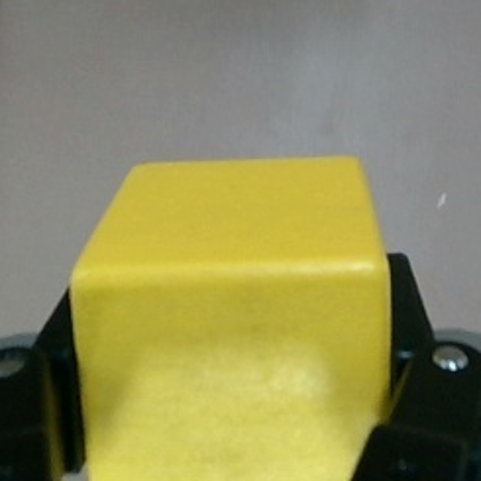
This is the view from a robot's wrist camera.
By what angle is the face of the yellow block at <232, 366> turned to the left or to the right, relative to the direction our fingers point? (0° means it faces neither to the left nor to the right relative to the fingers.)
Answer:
to the right by 1 deg
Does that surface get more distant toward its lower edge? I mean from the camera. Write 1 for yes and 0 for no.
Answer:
1
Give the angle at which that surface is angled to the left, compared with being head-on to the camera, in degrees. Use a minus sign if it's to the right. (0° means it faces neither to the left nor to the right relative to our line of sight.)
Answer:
4
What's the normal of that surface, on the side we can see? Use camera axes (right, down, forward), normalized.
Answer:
[-0.05, 0.32, -0.95]
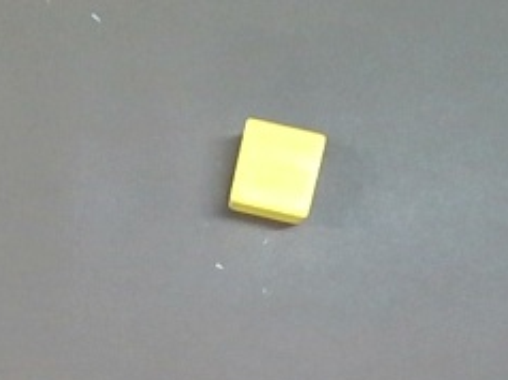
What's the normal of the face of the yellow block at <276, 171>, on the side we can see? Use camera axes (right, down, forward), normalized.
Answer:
[0.03, -0.13, -0.99]
